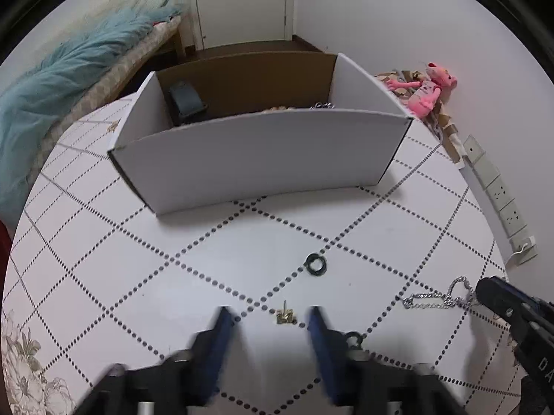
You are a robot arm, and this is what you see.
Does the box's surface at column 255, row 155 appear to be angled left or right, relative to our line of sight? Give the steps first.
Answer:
Normal (right, down, forward): [0.19, 0.83, -0.53]
Result: right
